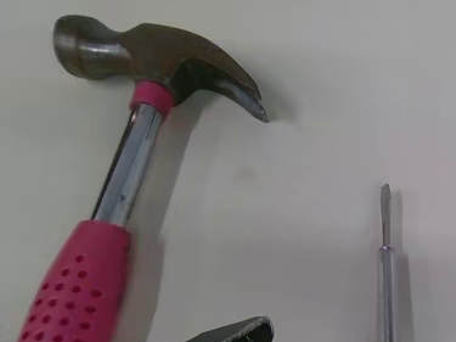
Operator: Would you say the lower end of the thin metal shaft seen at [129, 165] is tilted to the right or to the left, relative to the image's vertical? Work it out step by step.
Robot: Ends: lower [108, 224]; upper [150, 106]
Result: left
